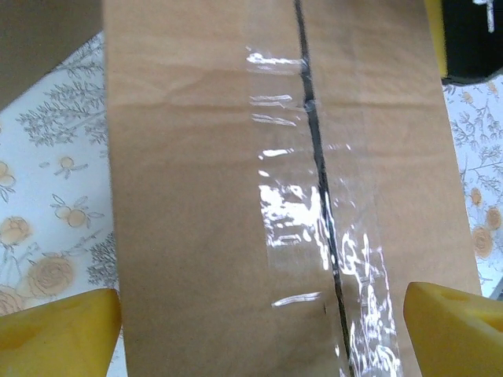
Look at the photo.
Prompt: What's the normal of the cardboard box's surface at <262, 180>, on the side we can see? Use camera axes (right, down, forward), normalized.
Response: (0.34, -0.16, -0.93)

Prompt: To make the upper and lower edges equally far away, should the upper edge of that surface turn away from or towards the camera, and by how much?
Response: Turn it towards the camera by 12°

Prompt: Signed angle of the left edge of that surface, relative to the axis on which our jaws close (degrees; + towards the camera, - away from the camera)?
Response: 21

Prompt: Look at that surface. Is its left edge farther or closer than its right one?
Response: Closer

